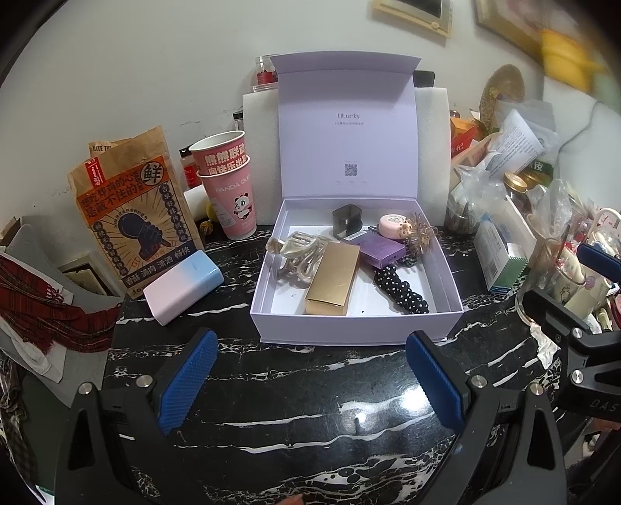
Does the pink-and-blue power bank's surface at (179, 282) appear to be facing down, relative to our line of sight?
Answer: No.
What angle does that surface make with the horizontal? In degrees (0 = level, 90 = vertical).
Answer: 2°.
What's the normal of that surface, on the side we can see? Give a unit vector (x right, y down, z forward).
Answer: x=-0.05, y=-0.71, z=-0.70
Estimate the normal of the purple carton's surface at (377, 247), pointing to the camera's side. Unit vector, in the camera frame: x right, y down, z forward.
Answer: x=-0.18, y=-0.87, z=-0.46
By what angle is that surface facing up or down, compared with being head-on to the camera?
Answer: Up by 62°.
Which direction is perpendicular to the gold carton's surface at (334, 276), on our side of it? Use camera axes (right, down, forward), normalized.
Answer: x=-0.07, y=-0.73, z=-0.67
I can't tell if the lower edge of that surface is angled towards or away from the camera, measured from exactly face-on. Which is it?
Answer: Towards the camera.
